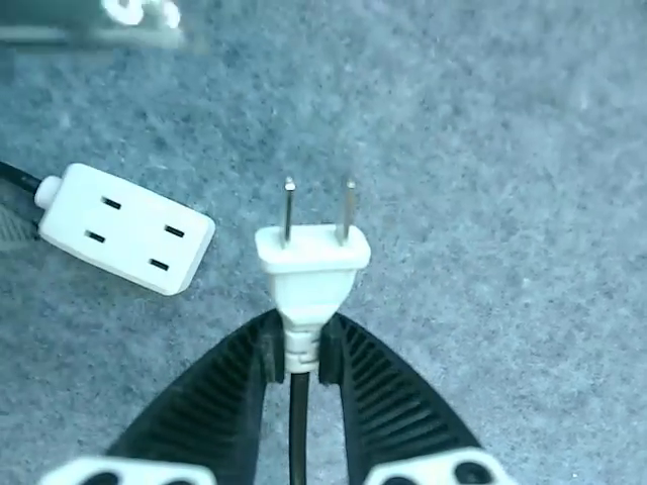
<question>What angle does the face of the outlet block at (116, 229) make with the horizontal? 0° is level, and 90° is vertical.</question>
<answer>12 degrees</answer>
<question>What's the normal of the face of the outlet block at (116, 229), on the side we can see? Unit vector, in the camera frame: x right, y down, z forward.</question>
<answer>(0.04, 0.03, -1.00)</answer>
